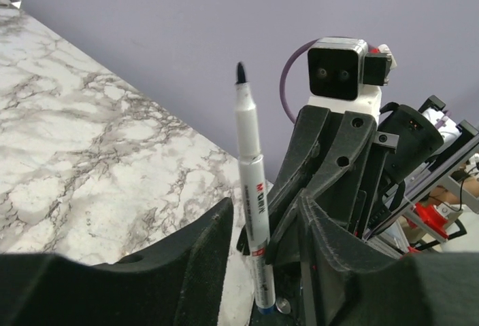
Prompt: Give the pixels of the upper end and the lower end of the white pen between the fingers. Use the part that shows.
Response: x=241, y=62 and x=265, y=314

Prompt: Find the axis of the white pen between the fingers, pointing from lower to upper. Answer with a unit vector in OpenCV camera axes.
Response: (-0.10, -0.88, -0.47)

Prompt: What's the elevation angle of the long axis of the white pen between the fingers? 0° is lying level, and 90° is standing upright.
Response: 51 degrees

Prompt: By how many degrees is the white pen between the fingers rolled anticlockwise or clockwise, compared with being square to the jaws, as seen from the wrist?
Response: 3 degrees anticlockwise

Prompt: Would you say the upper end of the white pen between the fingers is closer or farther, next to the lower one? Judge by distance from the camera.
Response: closer

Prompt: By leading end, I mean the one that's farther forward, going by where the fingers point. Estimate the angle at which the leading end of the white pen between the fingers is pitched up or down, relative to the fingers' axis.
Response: 69 degrees up

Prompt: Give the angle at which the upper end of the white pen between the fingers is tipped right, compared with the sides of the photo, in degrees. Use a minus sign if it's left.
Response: -5

